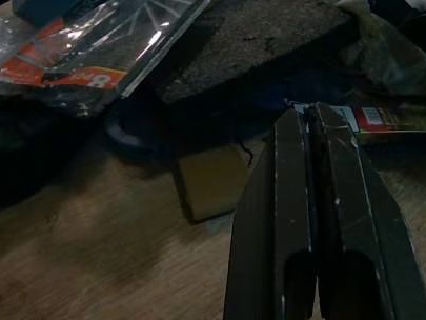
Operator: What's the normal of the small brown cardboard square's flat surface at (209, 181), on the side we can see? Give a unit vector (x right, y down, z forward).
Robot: x=0.03, y=-0.71, z=-0.71
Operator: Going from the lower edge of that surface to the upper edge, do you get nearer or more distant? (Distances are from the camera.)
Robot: More distant.
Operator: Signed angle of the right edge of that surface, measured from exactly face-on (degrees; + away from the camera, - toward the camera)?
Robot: 2
